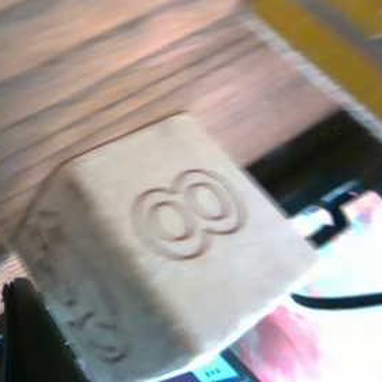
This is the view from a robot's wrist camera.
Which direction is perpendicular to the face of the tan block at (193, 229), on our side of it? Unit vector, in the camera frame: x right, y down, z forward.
(0.50, -0.46, -0.74)
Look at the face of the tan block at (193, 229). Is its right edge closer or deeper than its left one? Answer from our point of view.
deeper
